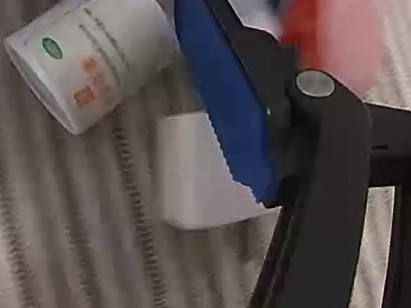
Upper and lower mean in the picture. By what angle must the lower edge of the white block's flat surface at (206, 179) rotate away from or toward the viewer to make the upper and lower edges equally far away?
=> Turn it toward the viewer by 7°.
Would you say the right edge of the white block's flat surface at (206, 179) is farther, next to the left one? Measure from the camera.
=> Yes.
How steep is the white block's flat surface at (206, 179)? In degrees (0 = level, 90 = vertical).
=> 6°.
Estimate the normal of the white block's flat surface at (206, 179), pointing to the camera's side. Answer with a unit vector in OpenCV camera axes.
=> [0.34, 0.06, -0.94]
